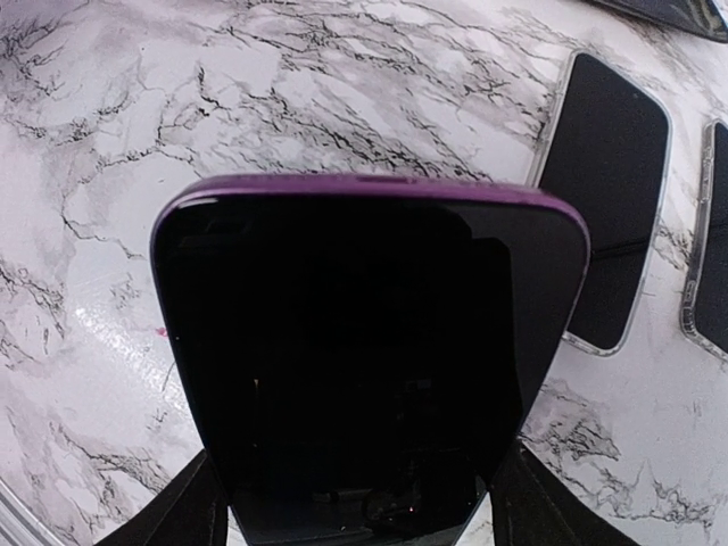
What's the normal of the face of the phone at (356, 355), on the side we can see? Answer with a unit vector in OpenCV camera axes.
(0.10, 0.43, -0.90)

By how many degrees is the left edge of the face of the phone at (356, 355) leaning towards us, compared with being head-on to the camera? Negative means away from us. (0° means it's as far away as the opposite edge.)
6

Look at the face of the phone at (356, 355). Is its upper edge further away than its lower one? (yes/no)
No

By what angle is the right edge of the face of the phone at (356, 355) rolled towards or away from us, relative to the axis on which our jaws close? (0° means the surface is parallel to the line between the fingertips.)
4 degrees away

